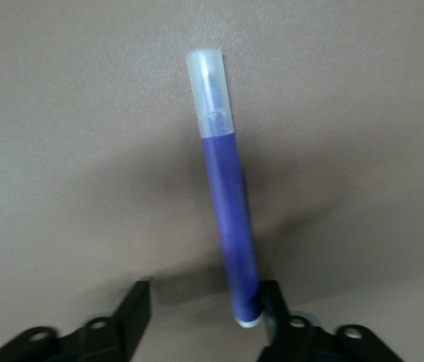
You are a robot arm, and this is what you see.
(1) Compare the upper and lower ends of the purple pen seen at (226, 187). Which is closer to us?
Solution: The upper end.
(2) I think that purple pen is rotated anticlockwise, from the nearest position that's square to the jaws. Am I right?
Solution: Yes.
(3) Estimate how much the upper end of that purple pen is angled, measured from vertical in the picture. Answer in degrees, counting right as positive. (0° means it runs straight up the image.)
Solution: -11
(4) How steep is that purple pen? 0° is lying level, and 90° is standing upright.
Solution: 3°.
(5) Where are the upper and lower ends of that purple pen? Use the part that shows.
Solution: (200, 49) and (252, 326)
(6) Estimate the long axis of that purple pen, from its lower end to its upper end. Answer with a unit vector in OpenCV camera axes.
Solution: [-0.19, -0.96, -0.19]
